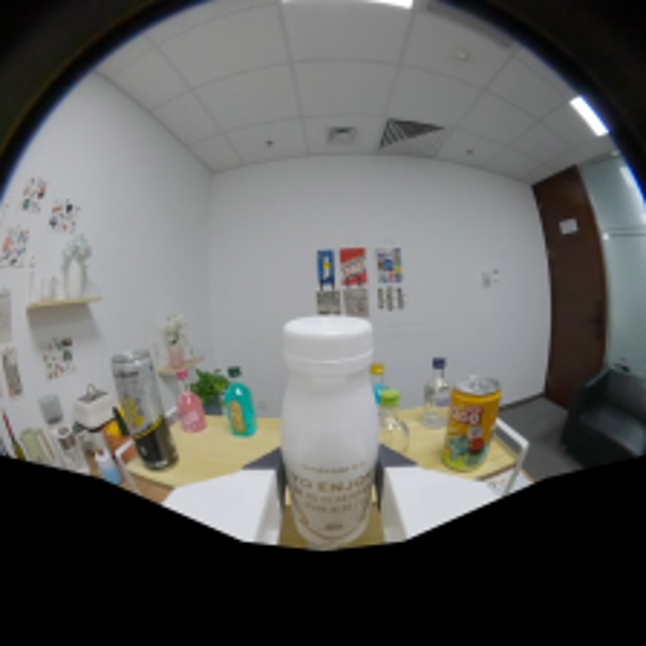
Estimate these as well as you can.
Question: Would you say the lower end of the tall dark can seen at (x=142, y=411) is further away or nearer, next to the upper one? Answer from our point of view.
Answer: Further away.

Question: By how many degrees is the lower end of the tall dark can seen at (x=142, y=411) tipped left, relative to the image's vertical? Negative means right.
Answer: -17

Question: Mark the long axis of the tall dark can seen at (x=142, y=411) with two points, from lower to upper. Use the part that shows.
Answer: (x=163, y=468) and (x=128, y=352)

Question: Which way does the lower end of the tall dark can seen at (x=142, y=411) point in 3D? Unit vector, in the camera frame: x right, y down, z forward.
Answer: (0.08, 0.99, 0.10)

